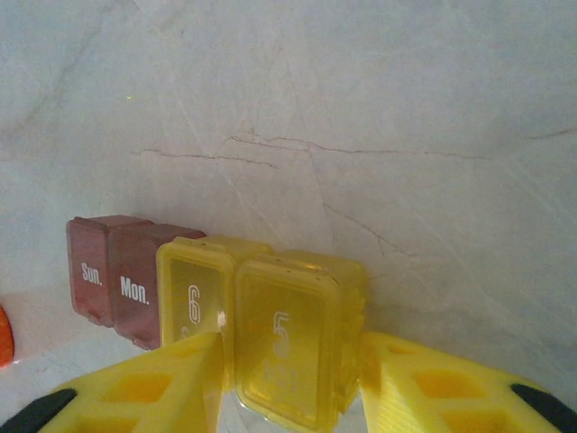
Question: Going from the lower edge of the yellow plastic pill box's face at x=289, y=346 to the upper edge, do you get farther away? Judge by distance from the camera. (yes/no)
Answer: no

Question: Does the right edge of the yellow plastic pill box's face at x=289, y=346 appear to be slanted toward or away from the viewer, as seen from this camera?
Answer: toward

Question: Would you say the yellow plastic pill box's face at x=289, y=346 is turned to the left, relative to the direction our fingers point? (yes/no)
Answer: yes

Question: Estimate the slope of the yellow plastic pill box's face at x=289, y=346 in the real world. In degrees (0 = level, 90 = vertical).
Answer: 3°

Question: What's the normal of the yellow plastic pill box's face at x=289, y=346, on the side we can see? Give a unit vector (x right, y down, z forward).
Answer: (-0.49, 0.11, -0.86)

